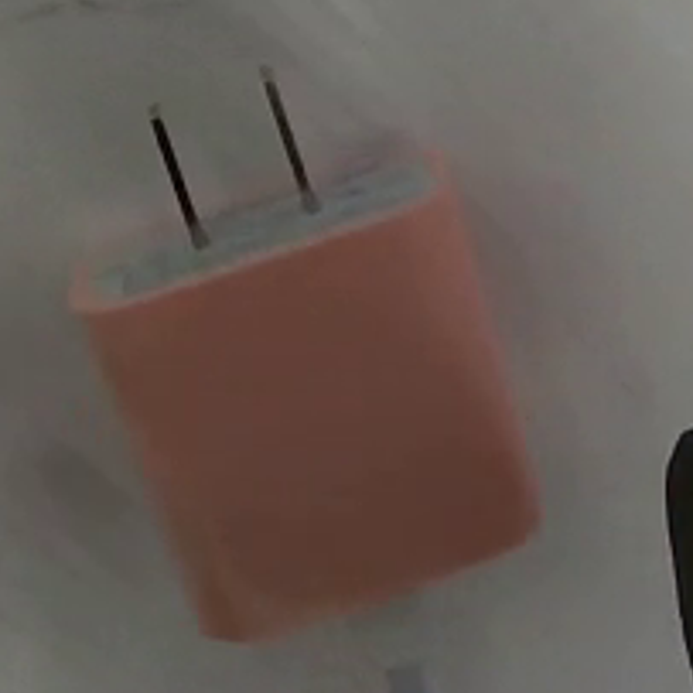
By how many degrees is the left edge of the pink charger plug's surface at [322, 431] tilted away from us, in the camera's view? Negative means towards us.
-7

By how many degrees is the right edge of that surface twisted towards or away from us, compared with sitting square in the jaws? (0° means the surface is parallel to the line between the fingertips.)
8 deg away from us

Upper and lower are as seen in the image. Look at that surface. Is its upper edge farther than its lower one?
No

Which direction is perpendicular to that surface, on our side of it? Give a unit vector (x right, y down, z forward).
[0.13, 0.34, -0.93]

